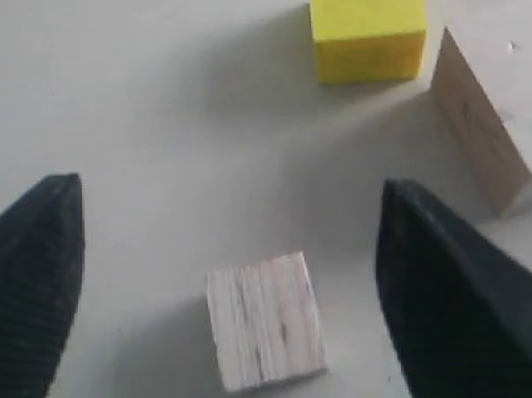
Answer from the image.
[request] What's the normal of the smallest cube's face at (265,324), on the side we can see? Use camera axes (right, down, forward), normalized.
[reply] (-0.12, -0.23, -0.97)
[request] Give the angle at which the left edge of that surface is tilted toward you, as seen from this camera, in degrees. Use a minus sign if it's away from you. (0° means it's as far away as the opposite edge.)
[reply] -7
